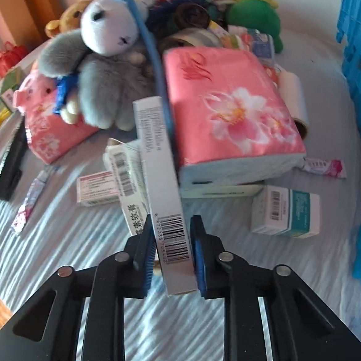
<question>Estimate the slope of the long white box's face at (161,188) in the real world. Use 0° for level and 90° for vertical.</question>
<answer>13°</answer>
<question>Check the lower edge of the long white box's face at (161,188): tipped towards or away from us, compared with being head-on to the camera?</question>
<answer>Towards</answer>
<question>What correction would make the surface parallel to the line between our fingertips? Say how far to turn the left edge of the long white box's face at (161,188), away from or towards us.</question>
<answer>0°</answer>
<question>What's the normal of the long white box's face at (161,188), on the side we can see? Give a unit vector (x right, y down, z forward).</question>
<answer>x=0.03, y=-0.21, z=-0.98</answer>
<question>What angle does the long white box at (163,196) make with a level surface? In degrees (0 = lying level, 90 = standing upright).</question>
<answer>13°</answer>
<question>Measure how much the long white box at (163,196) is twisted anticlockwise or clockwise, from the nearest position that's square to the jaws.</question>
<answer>Anticlockwise by 13°</answer>
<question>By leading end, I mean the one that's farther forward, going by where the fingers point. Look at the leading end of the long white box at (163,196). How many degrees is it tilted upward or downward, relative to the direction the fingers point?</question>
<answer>Up by 60°</answer>
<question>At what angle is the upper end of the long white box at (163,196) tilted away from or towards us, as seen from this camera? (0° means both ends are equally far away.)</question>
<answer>Away by 11°</answer>
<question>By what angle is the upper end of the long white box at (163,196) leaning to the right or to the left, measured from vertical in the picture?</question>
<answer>Left by 11°</answer>
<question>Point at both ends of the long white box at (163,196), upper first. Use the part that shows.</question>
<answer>(146,97) and (183,293)</answer>
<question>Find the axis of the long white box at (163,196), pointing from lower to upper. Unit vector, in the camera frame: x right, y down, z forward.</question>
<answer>x=-0.20, y=-0.96, z=0.20</answer>
